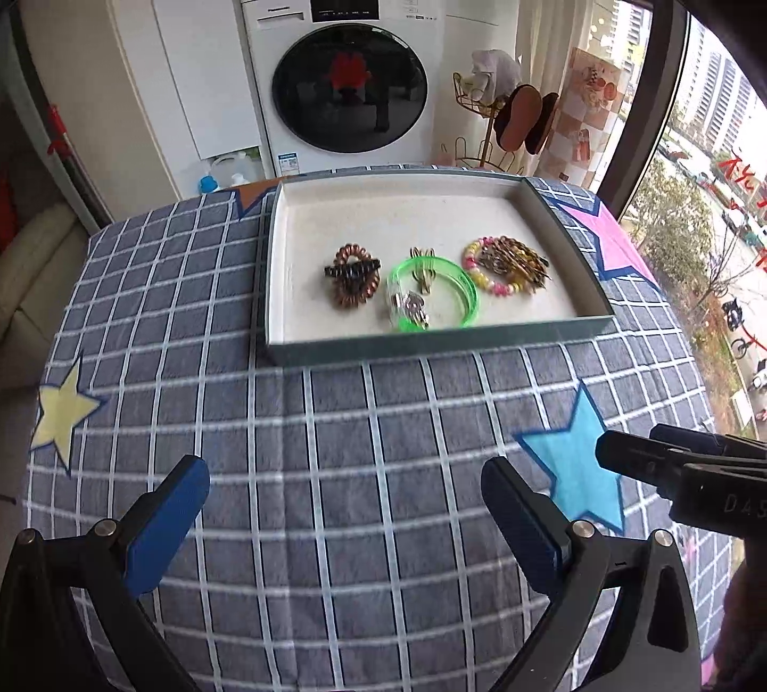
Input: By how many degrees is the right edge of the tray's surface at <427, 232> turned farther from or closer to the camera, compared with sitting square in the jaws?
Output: 5° closer
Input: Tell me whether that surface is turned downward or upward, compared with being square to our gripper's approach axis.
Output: up
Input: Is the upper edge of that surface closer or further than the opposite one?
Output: further
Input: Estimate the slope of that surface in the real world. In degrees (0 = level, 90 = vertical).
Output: 0°
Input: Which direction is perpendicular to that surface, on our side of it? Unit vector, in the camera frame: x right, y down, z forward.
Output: (0.04, -0.50, -0.86)
